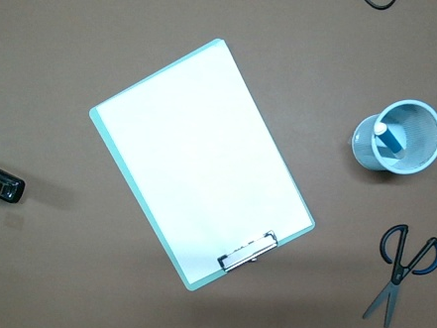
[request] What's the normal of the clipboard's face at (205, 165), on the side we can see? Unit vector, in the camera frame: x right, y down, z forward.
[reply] (-0.08, -0.05, -1.00)
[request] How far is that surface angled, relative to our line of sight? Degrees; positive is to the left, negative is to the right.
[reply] 7
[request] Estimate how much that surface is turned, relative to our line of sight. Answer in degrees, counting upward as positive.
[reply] 3
